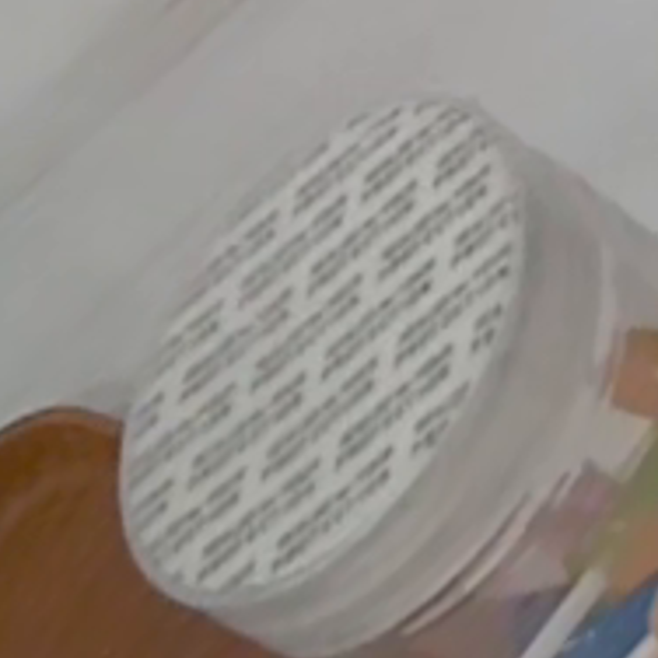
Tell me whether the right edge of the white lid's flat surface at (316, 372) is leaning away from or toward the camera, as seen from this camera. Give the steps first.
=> Normal (right, down, forward): x=-0.69, y=-0.43, z=-0.58
Result: toward
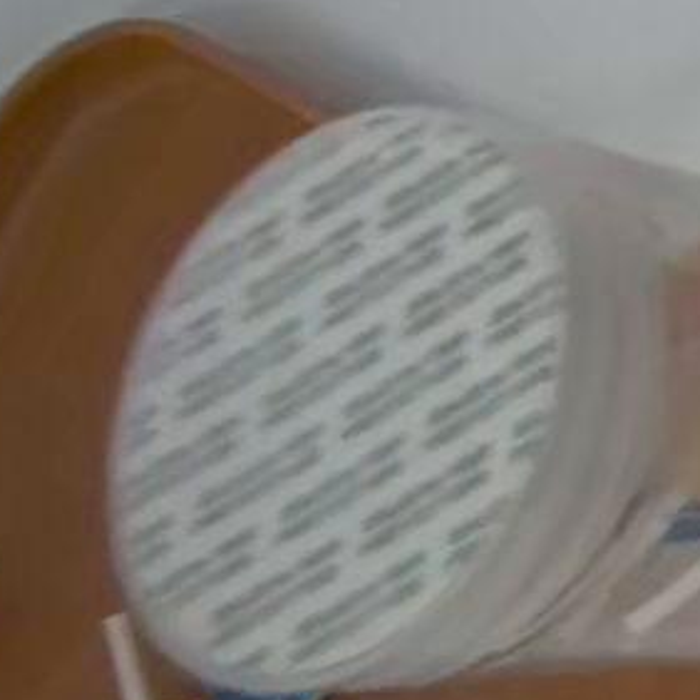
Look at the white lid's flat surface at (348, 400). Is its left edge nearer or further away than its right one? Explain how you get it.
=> Normal (right, down, forward): x=-0.75, y=-0.15, z=-0.64
Result: further away
